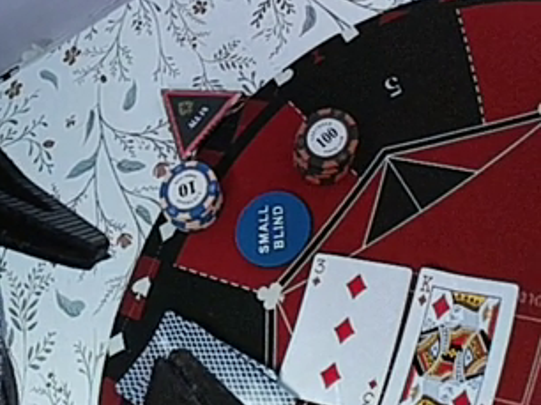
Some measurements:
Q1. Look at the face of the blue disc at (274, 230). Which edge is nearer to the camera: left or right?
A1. Right.

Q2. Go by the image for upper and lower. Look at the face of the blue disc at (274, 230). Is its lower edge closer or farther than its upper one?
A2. Closer.

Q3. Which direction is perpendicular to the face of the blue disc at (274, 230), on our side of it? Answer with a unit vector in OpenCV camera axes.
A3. x=-0.22, y=-0.34, z=-0.91

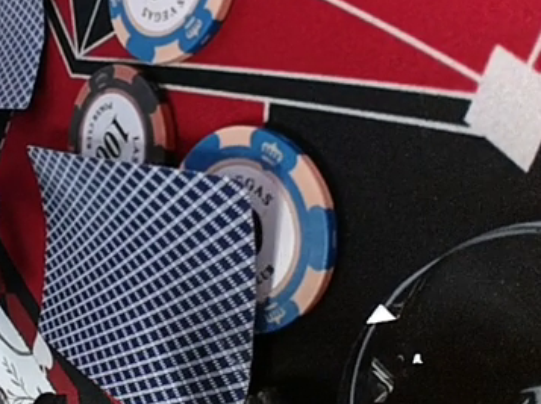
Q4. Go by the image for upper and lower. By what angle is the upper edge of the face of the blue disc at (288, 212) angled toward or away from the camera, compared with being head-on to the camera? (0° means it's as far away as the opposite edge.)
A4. 8 degrees toward.

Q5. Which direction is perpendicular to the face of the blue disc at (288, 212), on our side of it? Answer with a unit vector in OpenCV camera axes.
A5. x=-0.59, y=0.10, z=-0.80

